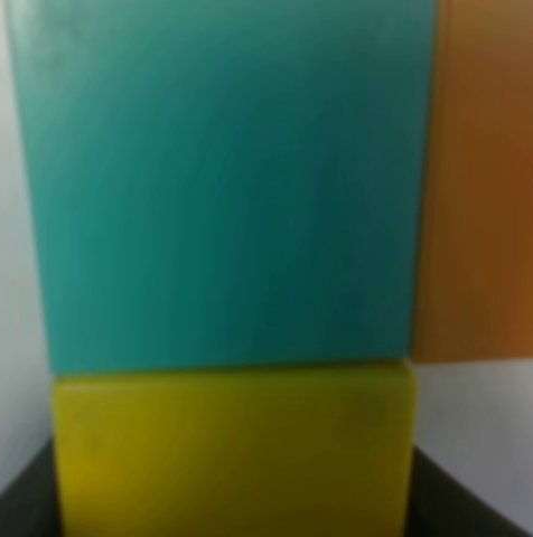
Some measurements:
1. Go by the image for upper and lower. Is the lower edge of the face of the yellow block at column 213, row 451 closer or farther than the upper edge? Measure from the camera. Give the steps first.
Normal (right, down, forward): (0.14, 0.38, -0.91)
Result: Farther
